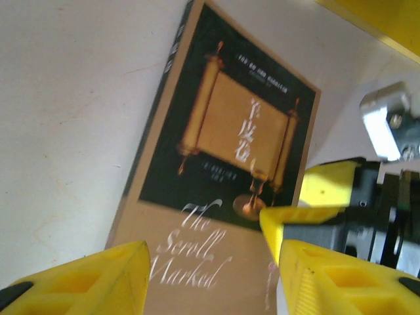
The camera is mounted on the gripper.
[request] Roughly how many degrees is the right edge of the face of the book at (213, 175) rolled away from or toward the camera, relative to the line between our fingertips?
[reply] 36 degrees away from the camera
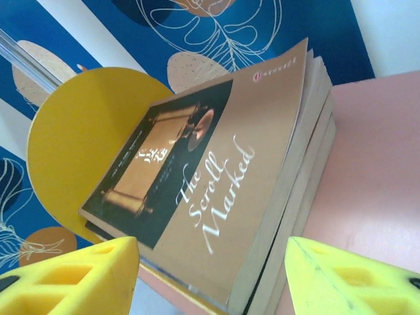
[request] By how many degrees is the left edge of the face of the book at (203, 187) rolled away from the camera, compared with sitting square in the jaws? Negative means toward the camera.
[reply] 39
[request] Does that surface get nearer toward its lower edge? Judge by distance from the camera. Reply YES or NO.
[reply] YES
